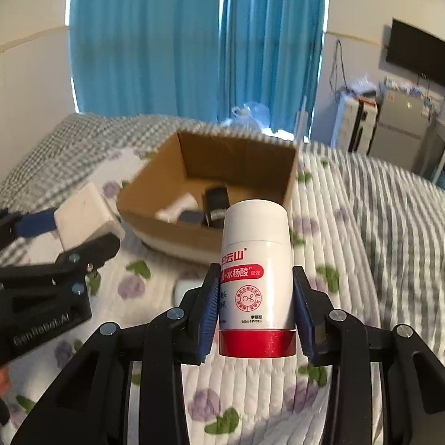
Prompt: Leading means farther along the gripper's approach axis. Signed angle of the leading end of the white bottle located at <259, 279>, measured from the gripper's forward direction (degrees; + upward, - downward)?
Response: 45

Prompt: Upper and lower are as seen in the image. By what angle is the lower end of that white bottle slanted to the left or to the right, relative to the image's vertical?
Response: 0 degrees.

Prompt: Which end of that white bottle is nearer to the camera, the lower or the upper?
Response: Lower.

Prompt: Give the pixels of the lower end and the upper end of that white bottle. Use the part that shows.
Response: <259, 357> and <259, 199>

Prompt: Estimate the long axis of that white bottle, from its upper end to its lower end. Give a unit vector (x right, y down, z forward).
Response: (-0.08, 0.89, -0.46)

